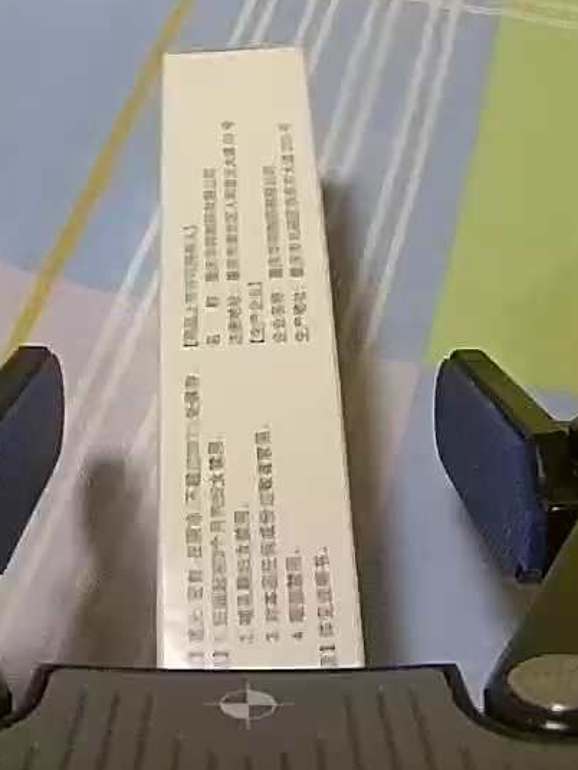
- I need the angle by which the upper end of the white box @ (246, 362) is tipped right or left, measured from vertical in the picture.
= left by 2°
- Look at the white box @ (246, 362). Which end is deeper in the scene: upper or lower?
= the upper end
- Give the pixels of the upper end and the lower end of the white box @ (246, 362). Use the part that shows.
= (237, 48) and (255, 672)
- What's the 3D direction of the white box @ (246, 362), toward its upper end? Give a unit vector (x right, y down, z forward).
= x=-0.05, y=-0.88, z=0.47
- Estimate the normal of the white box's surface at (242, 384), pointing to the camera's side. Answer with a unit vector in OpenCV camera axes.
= x=0.00, y=-0.47, z=-0.88
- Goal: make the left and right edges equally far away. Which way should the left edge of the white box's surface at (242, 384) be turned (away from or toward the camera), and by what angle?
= turn it toward the camera by 2°
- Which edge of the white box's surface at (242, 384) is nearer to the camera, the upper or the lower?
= the lower edge
